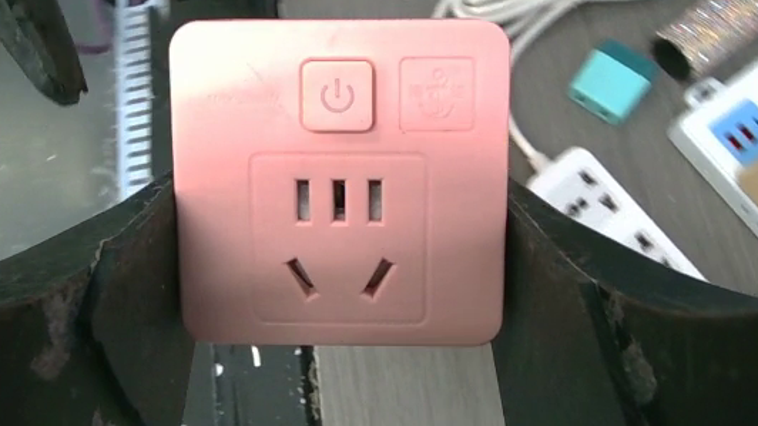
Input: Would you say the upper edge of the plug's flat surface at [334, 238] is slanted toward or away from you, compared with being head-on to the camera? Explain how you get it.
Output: Normal (right, down, forward): (0.01, 0.25, -0.97)
Result: Toward me
